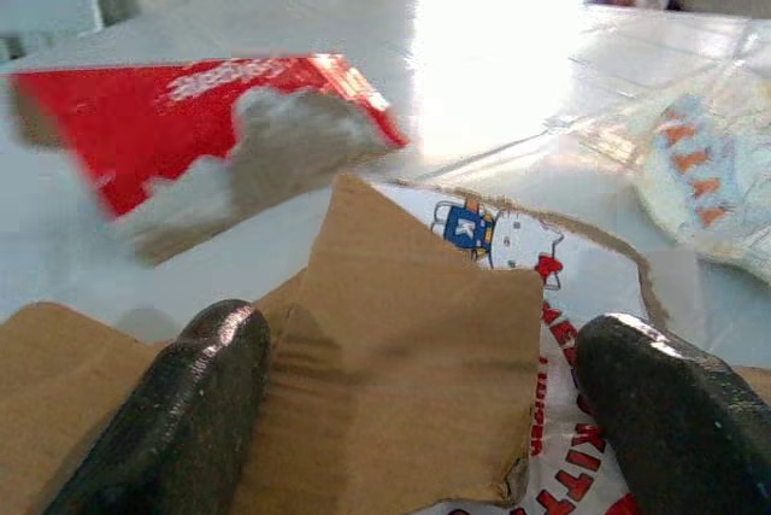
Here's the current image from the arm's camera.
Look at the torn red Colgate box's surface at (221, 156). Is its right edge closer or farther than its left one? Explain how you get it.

Normal (right, down, forward): (0.54, -0.06, -0.84)
Result: farther

